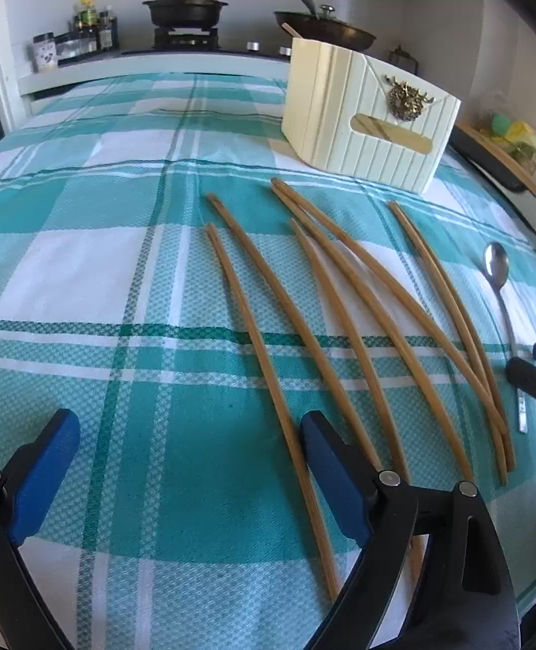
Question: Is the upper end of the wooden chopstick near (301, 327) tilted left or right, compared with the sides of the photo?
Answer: left

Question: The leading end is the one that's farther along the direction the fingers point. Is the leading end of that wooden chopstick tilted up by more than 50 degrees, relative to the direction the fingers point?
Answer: no

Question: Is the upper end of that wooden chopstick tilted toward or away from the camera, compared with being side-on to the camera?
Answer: away from the camera

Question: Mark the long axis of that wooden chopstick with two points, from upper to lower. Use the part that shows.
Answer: (209, 193) and (376, 470)

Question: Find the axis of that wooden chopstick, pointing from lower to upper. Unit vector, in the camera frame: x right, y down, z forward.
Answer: [-0.44, -0.78, 0.44]

